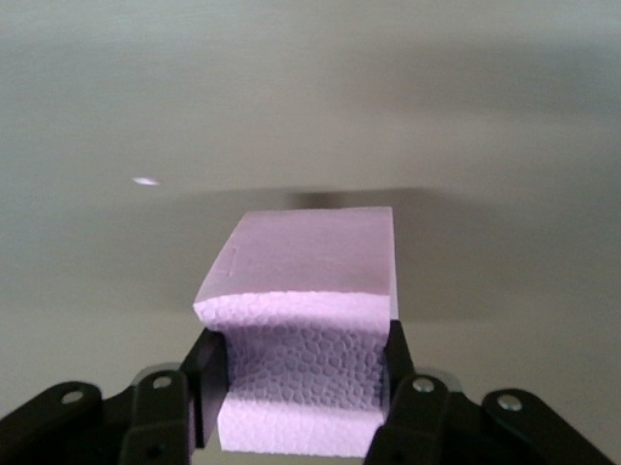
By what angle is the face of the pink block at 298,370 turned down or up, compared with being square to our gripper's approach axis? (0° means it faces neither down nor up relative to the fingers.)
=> Down by 9 deg
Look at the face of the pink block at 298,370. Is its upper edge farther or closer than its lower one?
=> Closer
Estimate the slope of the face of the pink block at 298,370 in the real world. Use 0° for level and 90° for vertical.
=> 3 deg
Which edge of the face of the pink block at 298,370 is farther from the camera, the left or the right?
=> Left
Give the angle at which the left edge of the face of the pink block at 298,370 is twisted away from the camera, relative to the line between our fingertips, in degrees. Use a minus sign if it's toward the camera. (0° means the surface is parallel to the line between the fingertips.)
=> 3
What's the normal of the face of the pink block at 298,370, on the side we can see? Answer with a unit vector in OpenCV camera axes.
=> (-0.10, 0.35, -0.93)
